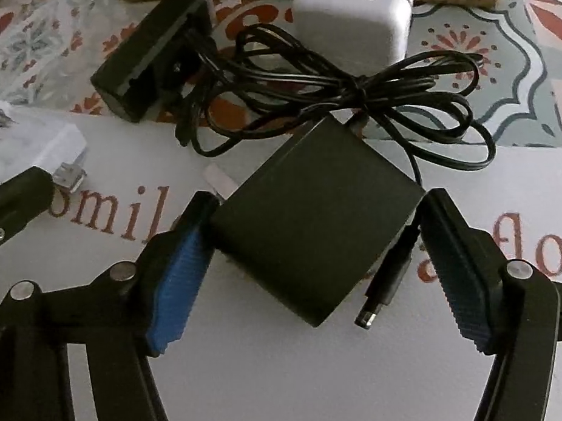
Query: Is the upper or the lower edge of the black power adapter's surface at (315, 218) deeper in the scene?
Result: upper
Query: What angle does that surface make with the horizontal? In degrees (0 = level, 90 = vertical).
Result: 10°
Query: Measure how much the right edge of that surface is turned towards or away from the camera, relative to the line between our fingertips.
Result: 3° away
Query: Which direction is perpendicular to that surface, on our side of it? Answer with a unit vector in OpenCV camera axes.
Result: (-0.03, -0.21, -0.98)
